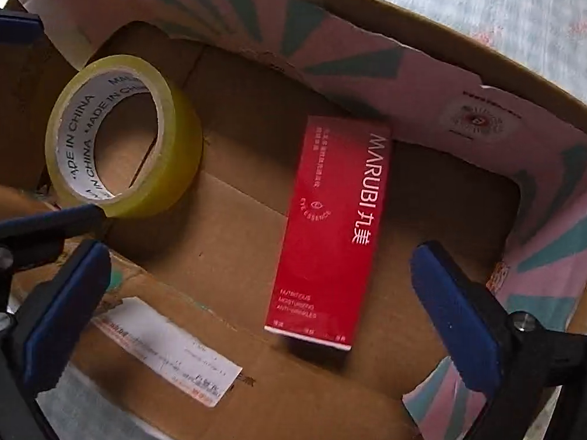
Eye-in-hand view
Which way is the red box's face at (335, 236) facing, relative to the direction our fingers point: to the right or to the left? left
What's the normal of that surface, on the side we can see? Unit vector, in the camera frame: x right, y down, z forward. x=-0.22, y=-0.03, z=-0.98
